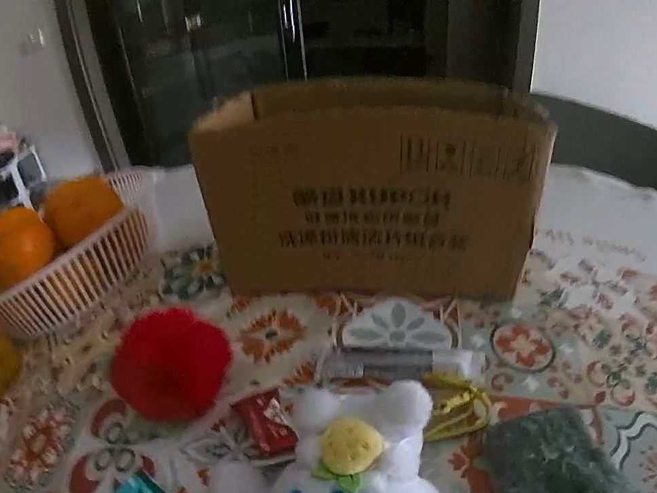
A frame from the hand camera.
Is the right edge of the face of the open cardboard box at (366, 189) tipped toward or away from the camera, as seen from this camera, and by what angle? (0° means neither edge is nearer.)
6° toward

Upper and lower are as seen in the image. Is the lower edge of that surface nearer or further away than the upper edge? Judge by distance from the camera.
Further away

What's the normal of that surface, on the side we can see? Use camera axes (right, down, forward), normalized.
x=-0.15, y=0.55, z=-0.82

